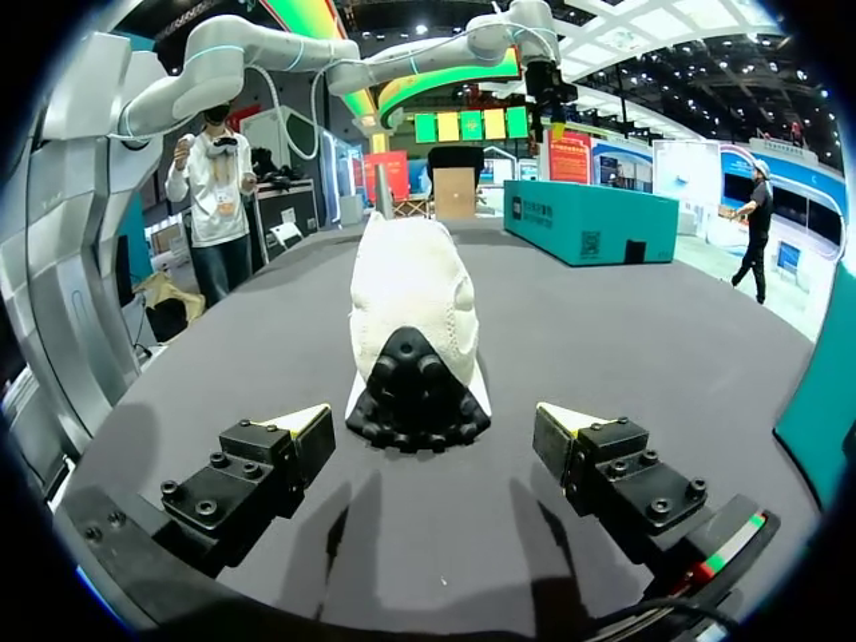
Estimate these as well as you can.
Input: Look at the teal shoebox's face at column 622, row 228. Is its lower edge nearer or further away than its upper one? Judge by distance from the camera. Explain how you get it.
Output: Normal (right, down, forward): [0.09, 0.48, -0.87]
Result: further away
